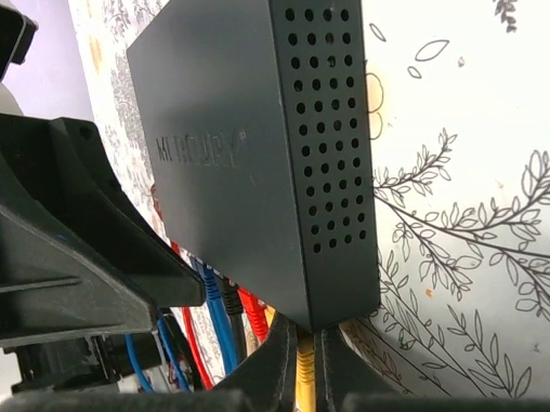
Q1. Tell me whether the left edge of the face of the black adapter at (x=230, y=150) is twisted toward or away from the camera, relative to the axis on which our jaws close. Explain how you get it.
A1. Normal (right, down, forward): (-0.87, 0.21, -0.44)
Line between the fingertips: (1.00, -0.01, -0.09)
Result: away

